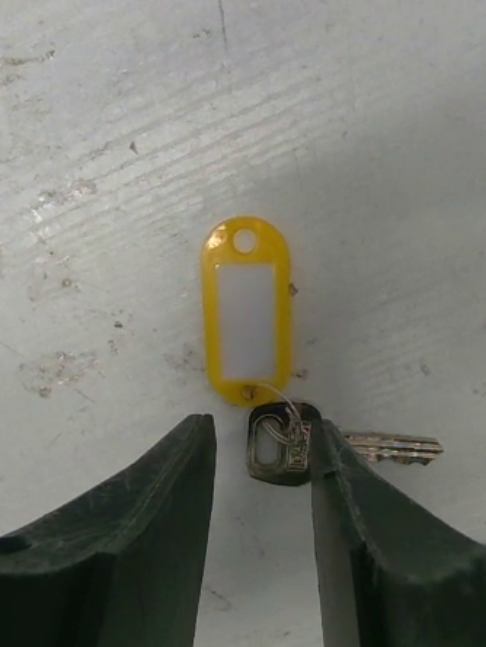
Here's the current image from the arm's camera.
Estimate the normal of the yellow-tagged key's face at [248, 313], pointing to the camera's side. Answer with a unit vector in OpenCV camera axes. (-0.06, 0.19, -0.98)
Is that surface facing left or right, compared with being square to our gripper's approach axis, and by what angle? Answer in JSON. {"direction": "right", "degrees": 1}
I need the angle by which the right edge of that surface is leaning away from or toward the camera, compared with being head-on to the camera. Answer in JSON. {"direction": "toward", "degrees": 3}
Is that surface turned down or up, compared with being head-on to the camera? down
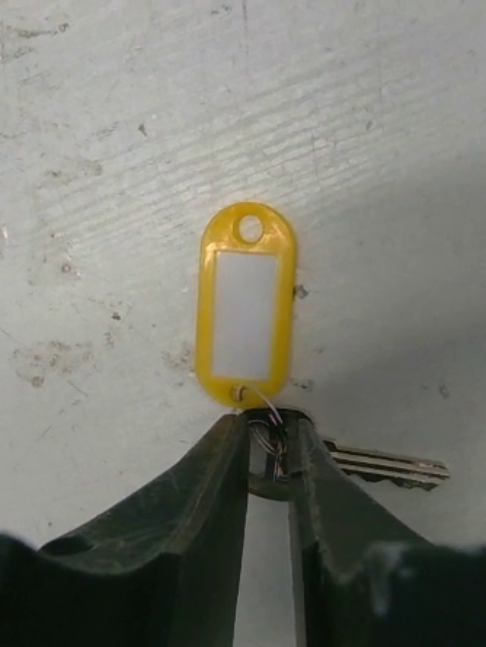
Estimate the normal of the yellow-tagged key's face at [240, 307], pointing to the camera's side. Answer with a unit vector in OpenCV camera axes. (-0.17, 0.17, -0.97)
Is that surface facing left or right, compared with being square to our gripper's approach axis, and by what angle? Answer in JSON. {"direction": "left", "degrees": 7}
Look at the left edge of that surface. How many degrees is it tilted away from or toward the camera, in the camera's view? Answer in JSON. {"direction": "away", "degrees": 10}
